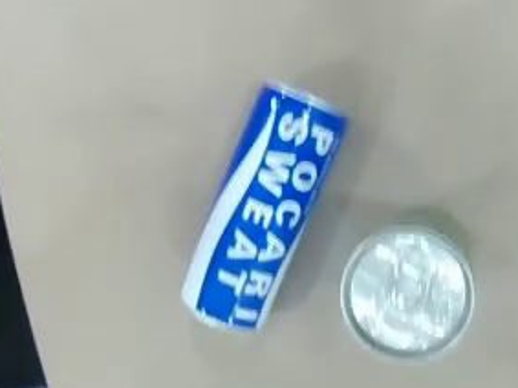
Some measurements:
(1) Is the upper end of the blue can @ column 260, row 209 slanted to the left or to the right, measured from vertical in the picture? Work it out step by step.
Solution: Ends: upper column 309, row 94; lower column 213, row 325
Result: right
